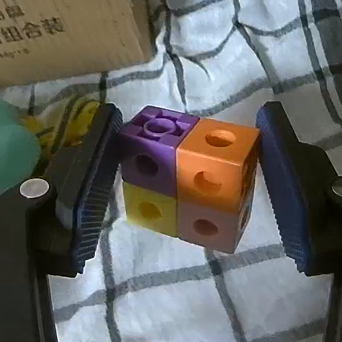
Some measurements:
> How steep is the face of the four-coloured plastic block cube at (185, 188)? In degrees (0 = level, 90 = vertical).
66°
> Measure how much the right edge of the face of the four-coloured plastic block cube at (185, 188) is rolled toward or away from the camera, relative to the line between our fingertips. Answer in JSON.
{"direction": "toward", "degrees": 20}
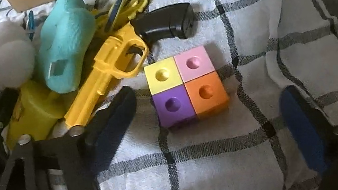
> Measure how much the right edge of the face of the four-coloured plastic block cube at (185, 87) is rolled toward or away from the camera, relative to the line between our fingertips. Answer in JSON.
{"direction": "toward", "degrees": 4}
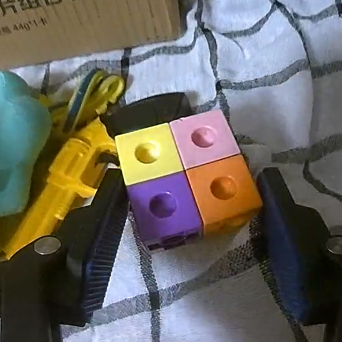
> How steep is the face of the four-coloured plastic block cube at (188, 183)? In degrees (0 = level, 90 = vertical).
7°
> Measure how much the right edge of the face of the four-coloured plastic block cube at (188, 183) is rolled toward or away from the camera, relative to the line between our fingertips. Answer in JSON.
{"direction": "toward", "degrees": 3}
